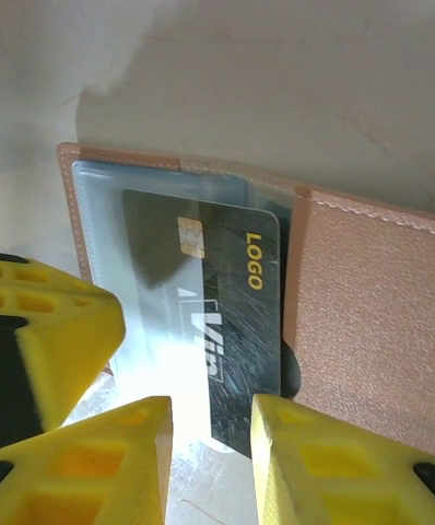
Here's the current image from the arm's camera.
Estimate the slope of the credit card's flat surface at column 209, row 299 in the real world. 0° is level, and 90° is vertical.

1°

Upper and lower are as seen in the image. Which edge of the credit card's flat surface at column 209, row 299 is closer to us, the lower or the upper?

The upper edge

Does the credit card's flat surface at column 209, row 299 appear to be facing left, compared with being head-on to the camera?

Yes

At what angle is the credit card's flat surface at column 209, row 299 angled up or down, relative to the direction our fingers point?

1° down

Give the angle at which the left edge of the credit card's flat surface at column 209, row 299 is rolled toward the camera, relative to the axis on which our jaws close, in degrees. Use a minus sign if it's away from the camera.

-37

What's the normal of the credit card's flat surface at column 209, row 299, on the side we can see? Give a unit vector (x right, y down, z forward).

x=-0.60, y=0.37, z=-0.71

